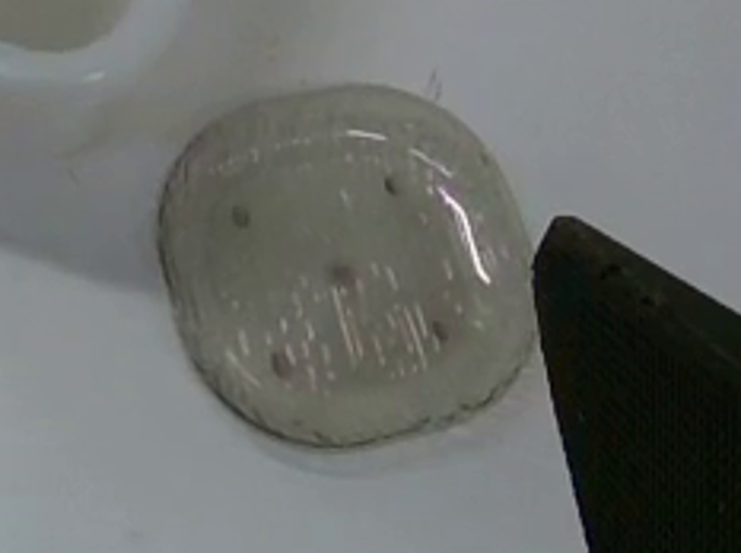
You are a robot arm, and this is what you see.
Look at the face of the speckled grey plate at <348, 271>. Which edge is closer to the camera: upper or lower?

the lower edge

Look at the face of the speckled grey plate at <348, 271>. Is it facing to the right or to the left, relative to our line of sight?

to the right

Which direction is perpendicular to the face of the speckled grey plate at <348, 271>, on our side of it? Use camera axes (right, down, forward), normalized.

[0.21, -0.33, -0.92]

